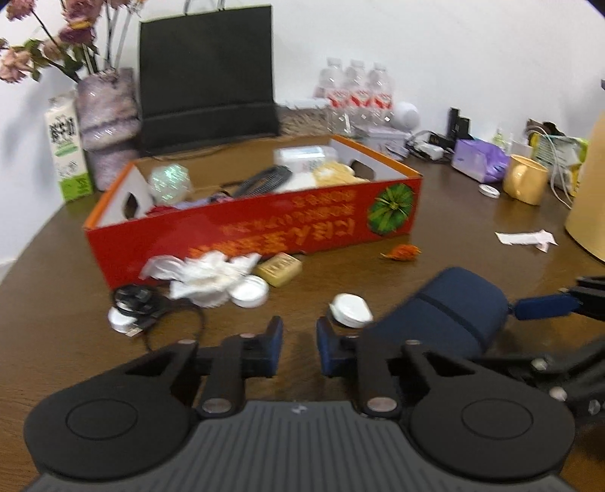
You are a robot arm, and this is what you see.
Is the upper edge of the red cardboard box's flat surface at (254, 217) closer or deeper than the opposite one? closer
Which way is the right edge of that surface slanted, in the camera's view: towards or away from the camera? away from the camera
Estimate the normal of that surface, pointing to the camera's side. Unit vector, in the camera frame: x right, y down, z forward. x=0.35, y=0.55, z=-0.76
